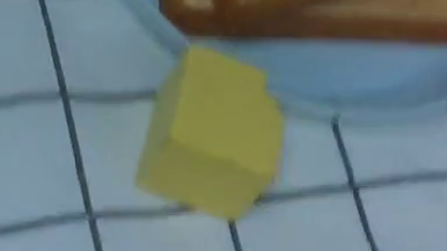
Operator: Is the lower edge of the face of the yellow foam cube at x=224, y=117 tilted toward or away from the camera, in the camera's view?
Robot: toward
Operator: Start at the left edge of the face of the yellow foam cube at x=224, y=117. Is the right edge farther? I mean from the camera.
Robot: yes
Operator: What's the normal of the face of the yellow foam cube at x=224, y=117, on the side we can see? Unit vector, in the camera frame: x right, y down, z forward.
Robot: x=0.36, y=-0.37, z=-0.86
